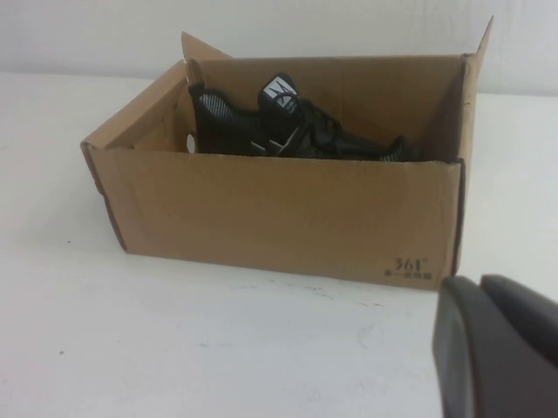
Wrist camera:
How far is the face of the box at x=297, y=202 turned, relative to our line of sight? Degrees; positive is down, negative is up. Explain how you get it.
Normal (right, down, forward): (-0.30, 0.61, -0.74)
Result: 38

